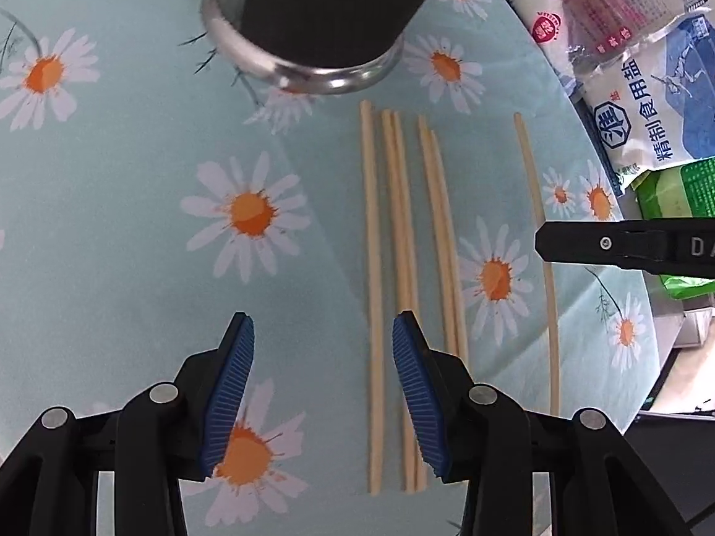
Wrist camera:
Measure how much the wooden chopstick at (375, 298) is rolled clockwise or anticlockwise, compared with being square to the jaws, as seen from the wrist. Anticlockwise by 1°
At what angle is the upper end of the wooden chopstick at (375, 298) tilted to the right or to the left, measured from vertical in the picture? Left by 2°
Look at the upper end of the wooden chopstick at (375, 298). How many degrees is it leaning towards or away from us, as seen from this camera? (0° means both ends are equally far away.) Away by 3°
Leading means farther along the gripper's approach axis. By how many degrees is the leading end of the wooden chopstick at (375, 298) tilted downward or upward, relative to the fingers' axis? Up by 61°
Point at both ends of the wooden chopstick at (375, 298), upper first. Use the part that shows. (365, 100) and (376, 494)
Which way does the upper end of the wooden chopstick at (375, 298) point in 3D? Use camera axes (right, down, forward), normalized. x=-0.03, y=-0.99, z=0.13
